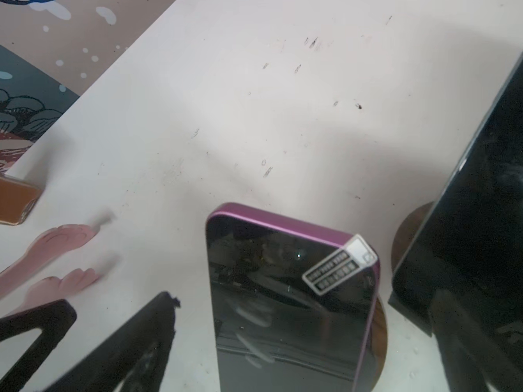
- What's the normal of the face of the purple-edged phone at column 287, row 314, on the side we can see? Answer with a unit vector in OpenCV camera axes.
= [-0.42, 0.49, -0.76]
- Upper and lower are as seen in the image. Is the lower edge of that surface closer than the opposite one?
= no
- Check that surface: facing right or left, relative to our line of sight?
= left
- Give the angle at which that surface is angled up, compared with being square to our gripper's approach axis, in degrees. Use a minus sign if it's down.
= 4
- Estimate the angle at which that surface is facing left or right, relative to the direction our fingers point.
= 17 deg left
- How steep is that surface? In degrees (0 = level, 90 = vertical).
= 45 deg
